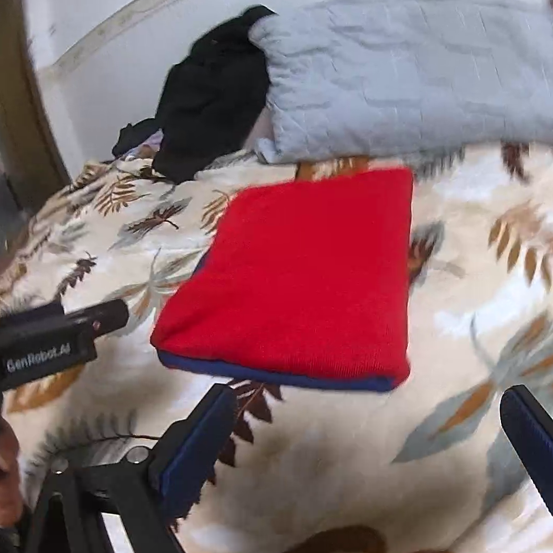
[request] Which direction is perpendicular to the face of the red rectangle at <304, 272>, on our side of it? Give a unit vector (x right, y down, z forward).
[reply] x=-0.23, y=-0.69, z=-0.69
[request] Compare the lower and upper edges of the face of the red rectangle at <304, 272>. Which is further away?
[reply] upper
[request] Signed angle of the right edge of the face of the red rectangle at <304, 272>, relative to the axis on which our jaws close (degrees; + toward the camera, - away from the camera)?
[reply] 2
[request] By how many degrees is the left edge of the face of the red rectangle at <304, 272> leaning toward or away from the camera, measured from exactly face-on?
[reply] away by 13 degrees
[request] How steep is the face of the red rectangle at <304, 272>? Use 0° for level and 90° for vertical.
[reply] 5 degrees
